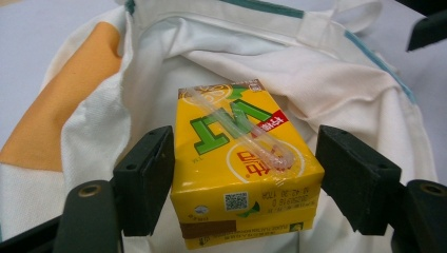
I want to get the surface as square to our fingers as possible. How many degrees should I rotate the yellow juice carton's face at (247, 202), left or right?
turn it 9 deg left

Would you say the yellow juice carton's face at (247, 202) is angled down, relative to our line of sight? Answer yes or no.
yes

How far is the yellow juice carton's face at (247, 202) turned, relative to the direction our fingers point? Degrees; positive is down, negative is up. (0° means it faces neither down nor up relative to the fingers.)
7

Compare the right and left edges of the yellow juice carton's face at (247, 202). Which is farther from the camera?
right

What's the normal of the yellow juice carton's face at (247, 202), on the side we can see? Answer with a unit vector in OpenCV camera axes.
(0.15, 0.40, -0.90)

